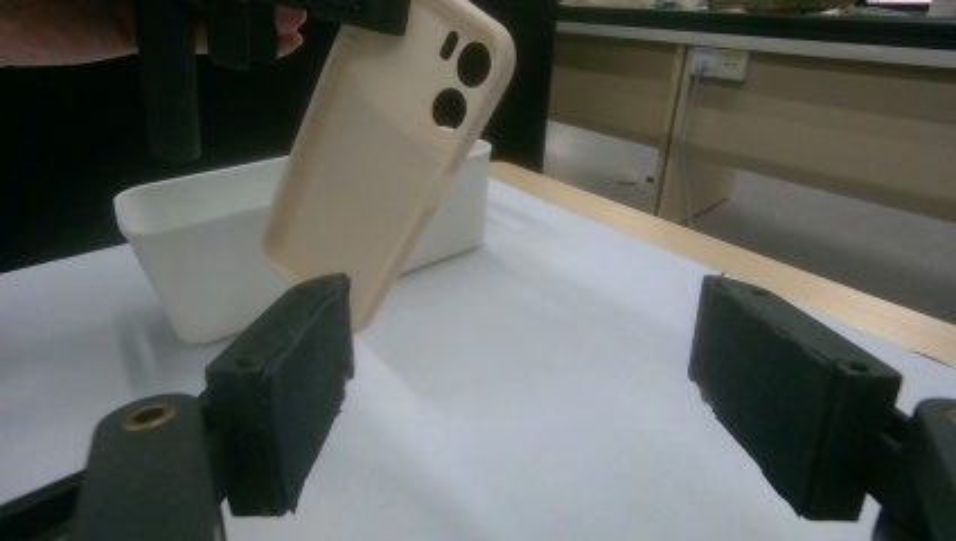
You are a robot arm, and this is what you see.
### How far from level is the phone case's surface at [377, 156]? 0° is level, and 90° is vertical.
70°

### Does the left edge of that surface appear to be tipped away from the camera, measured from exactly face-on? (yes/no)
yes

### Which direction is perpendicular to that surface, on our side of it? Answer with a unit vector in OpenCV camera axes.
x=-0.50, y=0.13, z=-0.86

